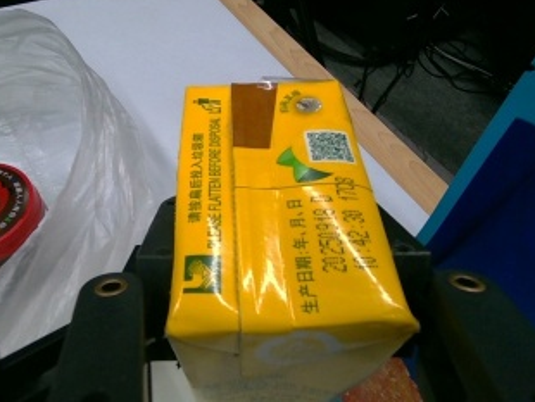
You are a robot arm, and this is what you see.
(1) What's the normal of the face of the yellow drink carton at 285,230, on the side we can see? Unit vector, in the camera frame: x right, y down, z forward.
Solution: [0.01, -0.48, -0.88]
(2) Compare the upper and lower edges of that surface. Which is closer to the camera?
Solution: lower
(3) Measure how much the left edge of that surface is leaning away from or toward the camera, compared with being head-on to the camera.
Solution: toward by 3 deg
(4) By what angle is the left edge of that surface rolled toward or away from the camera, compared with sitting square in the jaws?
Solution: away by 5 deg
